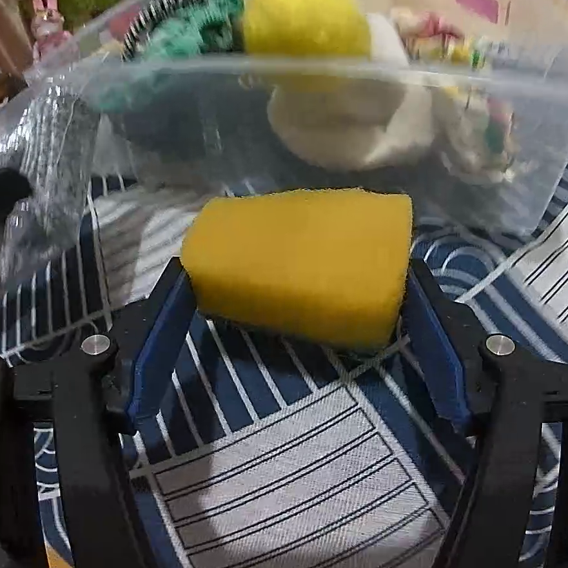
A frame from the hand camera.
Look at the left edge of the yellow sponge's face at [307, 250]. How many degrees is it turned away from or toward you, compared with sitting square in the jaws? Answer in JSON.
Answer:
{"direction": "away", "degrees": 8}
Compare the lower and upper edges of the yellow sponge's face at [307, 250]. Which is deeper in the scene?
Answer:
the upper edge
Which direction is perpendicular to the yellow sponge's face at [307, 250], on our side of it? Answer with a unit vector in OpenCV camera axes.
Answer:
(-0.15, -0.48, -0.87)
